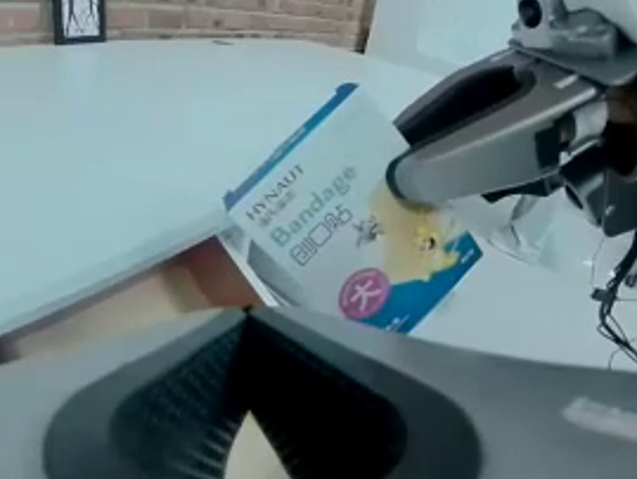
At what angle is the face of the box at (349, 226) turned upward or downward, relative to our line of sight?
Down by 22 degrees
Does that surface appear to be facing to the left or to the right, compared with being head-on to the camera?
Right
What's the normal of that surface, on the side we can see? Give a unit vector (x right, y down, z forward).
[0.32, 0.37, -0.87]
